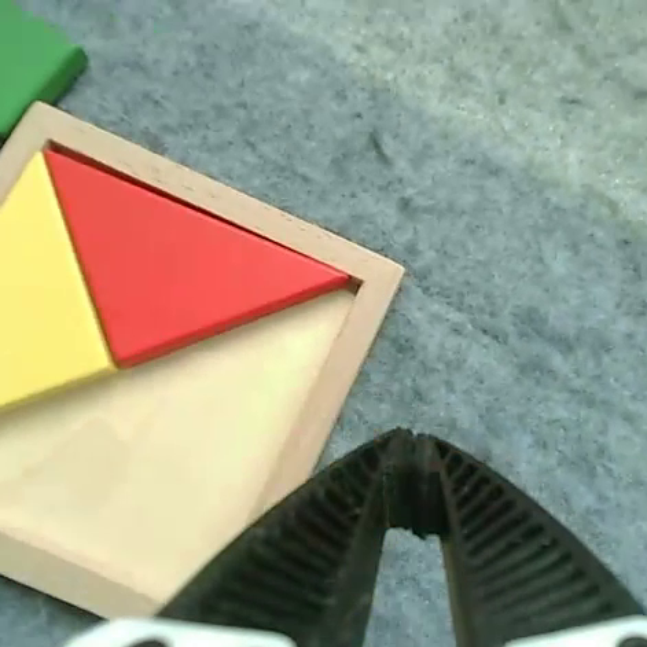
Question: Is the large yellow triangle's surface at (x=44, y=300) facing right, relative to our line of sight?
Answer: no

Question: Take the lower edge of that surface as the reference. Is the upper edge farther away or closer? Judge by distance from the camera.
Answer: farther away

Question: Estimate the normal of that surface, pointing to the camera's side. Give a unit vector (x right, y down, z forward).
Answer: [-0.10, -0.19, -0.98]

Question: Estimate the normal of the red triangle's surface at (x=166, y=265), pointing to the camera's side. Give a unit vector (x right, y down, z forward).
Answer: [-0.09, -0.19, -0.98]

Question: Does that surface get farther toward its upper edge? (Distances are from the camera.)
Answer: yes

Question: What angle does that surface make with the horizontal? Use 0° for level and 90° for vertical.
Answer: 0°

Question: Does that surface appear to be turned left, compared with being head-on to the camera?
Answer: yes

